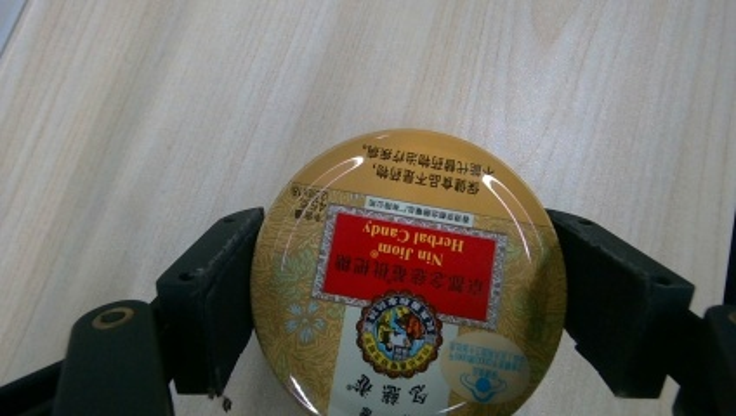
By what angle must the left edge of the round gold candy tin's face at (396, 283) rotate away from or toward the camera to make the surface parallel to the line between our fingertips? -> 0°
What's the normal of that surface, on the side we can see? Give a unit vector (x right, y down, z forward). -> x=0.00, y=-0.13, z=-0.99
